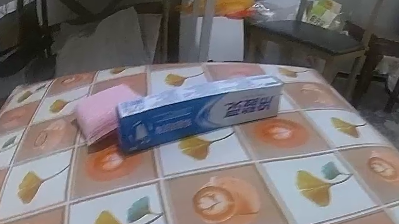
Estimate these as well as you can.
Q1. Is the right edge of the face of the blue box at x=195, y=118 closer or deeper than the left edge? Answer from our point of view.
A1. Deeper

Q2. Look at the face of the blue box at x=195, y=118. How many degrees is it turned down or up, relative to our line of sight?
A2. Down by 25°

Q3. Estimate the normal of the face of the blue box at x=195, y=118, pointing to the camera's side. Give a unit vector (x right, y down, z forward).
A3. x=0.38, y=0.38, z=-0.85

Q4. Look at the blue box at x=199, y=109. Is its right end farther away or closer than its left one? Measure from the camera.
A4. Farther away

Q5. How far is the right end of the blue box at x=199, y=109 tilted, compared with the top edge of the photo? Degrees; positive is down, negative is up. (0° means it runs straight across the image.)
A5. -13

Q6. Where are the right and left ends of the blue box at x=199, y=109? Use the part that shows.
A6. x=284, y=94 and x=117, y=133

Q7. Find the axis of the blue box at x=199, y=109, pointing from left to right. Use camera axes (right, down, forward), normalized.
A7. x=0.92, y=-0.19, z=0.34

